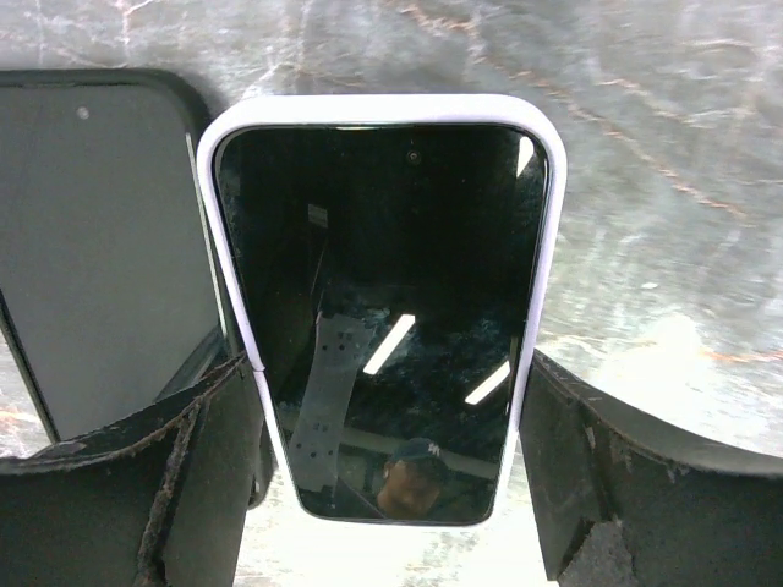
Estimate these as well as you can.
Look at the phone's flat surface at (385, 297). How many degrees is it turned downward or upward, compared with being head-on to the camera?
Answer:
Downward by 32 degrees.
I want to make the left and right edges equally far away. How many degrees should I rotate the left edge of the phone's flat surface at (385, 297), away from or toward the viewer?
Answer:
Turn it toward the viewer by 6 degrees.
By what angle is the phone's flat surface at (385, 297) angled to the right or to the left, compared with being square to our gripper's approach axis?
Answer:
To the left by 4 degrees.
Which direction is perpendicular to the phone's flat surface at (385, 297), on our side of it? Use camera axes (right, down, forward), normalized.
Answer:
[-0.08, 0.53, -0.85]
